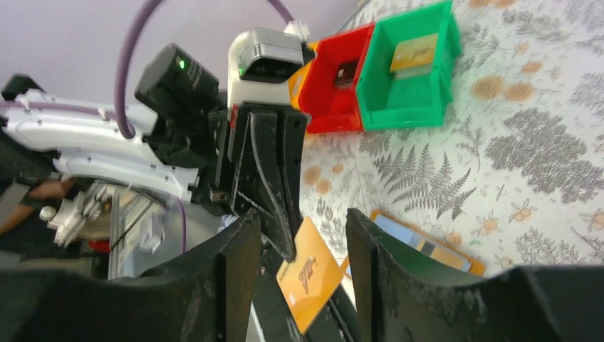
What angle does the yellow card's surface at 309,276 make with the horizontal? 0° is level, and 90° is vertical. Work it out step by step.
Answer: Normal (right, down, forward): (-0.74, -0.03, -0.67)
Up: (-0.60, -0.42, -0.68)
Result: 24°
